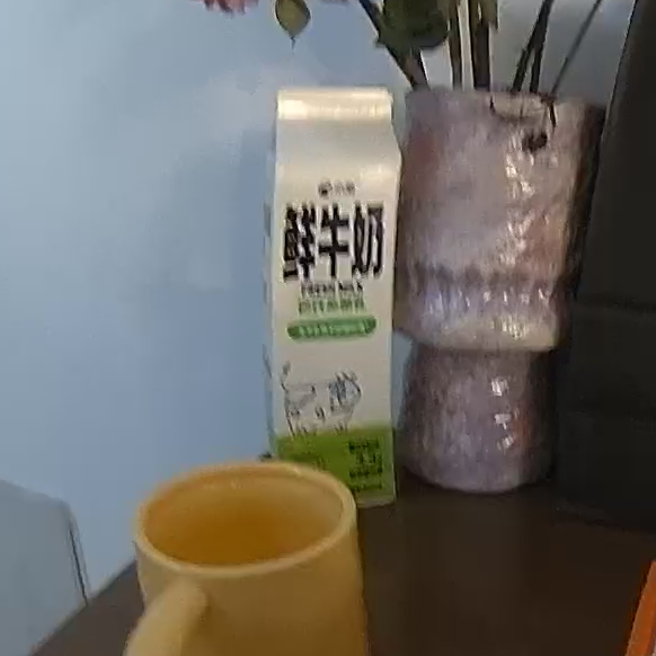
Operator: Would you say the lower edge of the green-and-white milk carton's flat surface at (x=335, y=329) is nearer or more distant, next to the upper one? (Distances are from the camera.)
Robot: More distant
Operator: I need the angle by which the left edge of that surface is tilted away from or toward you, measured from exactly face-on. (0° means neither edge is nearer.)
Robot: 10 deg toward
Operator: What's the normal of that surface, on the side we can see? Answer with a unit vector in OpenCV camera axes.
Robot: [0.17, 0.22, -0.96]
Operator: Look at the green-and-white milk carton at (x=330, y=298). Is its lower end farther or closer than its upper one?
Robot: Farther
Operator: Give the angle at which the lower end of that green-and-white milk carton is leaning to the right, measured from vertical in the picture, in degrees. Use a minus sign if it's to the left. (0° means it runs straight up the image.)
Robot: -1
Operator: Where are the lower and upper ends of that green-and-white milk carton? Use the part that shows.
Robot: (x=339, y=508) and (x=344, y=88)
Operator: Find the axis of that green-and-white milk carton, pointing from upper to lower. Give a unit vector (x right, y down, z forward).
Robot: [0.02, 0.98, 0.21]
